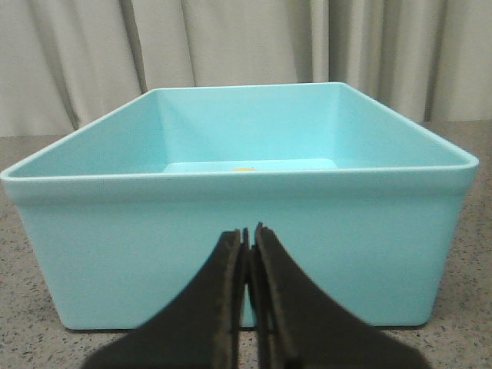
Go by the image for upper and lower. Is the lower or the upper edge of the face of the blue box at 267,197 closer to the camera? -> the upper edge
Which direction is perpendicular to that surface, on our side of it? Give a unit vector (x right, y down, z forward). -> (-0.03, 0.45, -0.89)
